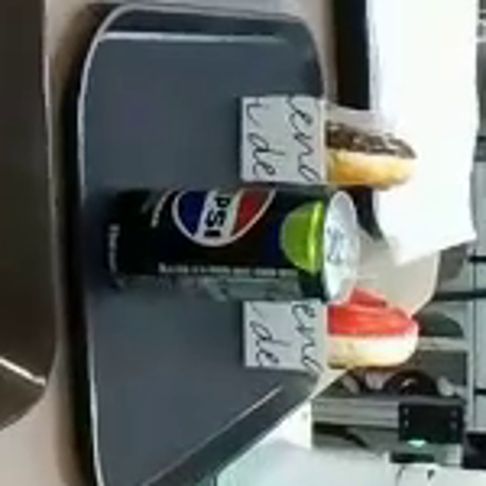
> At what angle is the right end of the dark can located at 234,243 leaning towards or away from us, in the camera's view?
towards by 25°
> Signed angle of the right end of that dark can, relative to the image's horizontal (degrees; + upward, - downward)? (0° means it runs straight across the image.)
-5
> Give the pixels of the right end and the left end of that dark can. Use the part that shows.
358,254 and 110,231
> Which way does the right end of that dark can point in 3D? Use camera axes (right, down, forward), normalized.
x=0.91, y=0.08, z=-0.41
